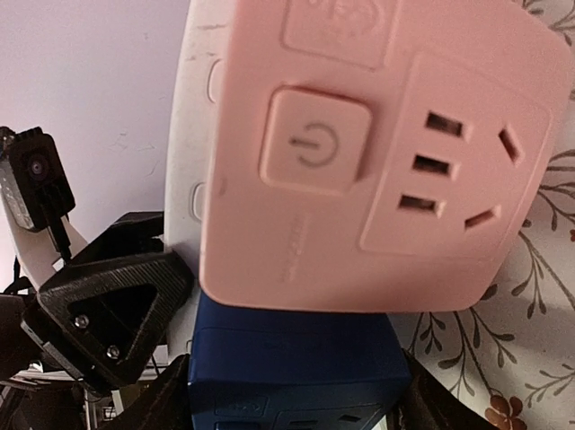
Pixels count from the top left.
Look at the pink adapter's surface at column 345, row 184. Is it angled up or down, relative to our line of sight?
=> Down
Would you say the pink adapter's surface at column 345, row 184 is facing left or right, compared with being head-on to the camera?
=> Right
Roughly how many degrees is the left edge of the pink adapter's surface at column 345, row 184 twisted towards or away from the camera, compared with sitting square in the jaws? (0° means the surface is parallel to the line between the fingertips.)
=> 4 deg towards
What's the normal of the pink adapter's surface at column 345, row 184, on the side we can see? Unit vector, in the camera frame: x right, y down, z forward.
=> [0.07, 0.40, -0.92]
